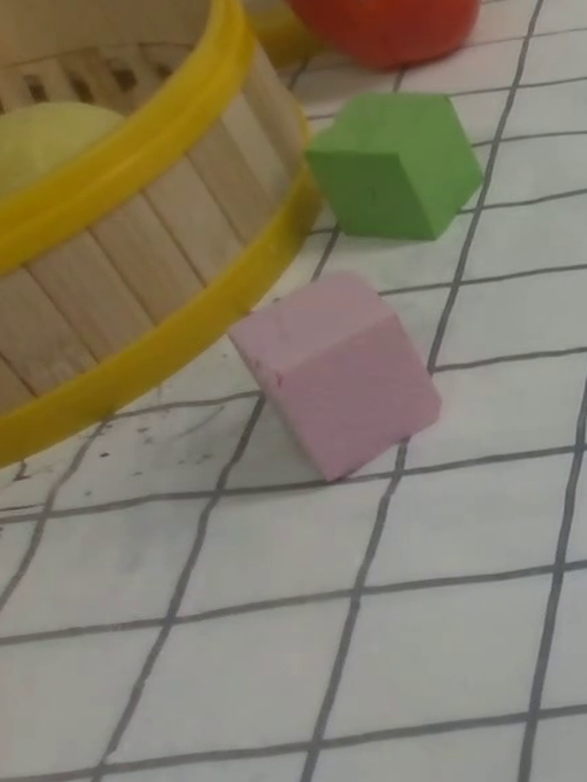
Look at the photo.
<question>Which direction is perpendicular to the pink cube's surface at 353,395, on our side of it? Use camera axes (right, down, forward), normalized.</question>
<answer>x=0.31, y=0.46, z=-0.83</answer>
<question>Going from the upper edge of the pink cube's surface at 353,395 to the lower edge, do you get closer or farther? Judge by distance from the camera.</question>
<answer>Farther.</answer>
